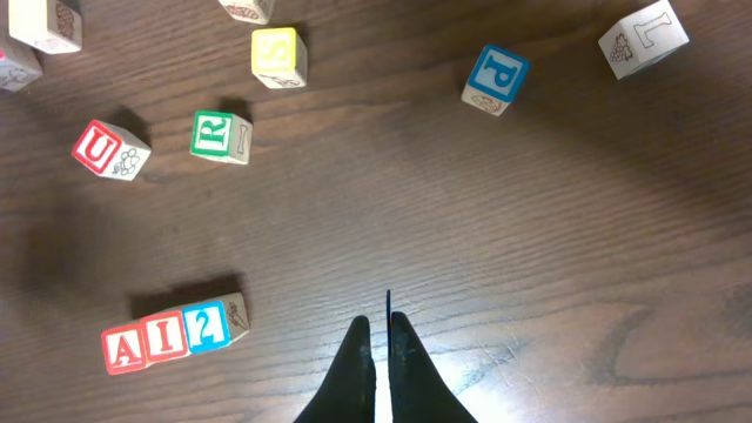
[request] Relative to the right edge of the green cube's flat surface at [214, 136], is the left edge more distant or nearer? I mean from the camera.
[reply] More distant
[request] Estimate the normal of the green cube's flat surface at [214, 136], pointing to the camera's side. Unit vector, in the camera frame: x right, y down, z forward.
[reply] (-0.10, -0.02, -1.00)
